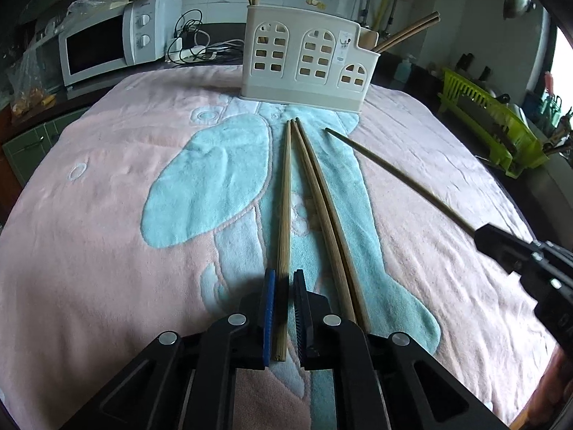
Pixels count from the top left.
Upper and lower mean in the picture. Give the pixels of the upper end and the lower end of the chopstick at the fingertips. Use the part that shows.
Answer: x=288, y=120 and x=279, y=361
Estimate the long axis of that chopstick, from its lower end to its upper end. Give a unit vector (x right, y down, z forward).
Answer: [0.03, -0.77, 0.64]
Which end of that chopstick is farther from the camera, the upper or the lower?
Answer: Upper
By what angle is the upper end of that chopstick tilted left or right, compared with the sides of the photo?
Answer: Right by 2 degrees
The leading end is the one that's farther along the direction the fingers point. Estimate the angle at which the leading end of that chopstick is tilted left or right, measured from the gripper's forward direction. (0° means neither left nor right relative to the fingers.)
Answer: Right by 3 degrees
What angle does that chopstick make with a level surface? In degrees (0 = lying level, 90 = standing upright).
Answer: 1 degree
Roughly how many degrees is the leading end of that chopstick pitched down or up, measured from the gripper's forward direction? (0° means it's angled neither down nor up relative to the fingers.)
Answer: Up by 36 degrees
